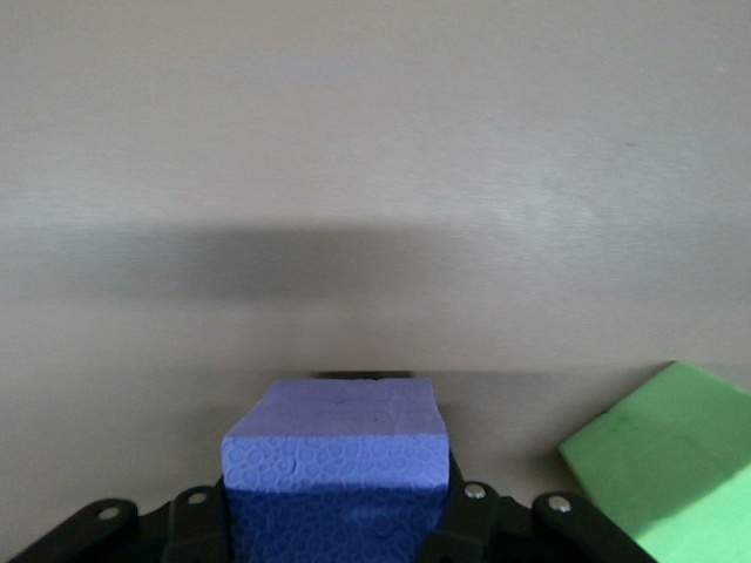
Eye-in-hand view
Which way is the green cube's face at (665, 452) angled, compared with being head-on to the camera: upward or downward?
Upward.
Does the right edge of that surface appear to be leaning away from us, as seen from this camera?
Nope.
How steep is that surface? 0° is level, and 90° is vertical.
88 degrees.
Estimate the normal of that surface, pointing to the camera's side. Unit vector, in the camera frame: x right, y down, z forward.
[-0.63, -0.78, 0.00]
